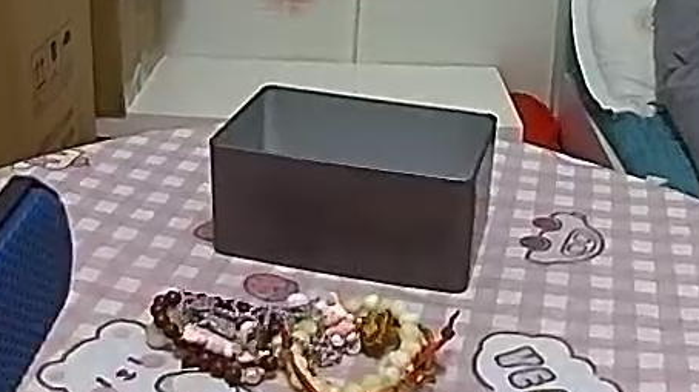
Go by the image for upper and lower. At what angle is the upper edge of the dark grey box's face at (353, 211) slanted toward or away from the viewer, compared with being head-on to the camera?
Toward by 27°
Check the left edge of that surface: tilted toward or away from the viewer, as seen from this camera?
Away
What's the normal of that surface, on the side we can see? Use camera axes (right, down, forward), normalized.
x=-0.26, y=0.42, z=-0.87
